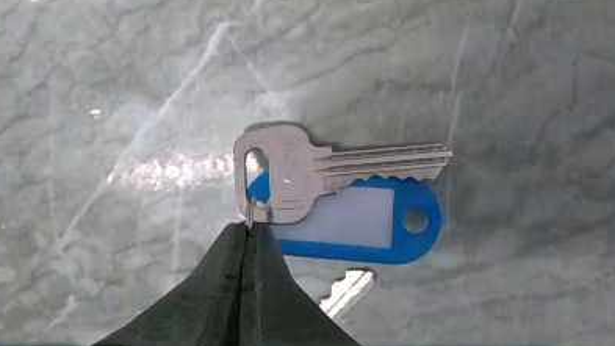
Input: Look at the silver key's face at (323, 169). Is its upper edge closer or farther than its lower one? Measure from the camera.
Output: Closer
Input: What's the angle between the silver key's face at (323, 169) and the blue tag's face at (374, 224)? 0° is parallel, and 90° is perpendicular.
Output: 8°
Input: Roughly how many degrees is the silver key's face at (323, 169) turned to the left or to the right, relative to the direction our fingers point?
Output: 15° left
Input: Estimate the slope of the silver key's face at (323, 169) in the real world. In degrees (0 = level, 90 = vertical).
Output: 11°
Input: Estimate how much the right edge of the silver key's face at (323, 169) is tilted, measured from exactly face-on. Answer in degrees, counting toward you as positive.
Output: 7
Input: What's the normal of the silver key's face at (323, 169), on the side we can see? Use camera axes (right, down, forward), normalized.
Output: [-0.15, 0.22, -0.96]
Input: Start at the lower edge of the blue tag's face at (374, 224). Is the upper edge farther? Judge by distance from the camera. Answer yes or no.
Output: No
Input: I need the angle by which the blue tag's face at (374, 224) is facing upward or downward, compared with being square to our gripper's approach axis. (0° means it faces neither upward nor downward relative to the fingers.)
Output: 30° up
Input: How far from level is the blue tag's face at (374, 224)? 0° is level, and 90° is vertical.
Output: 6°
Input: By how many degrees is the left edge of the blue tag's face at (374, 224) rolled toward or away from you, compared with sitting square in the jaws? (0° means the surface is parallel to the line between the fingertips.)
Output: 10° away
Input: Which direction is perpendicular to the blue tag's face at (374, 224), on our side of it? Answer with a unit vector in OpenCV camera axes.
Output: [-0.12, 0.35, -0.93]
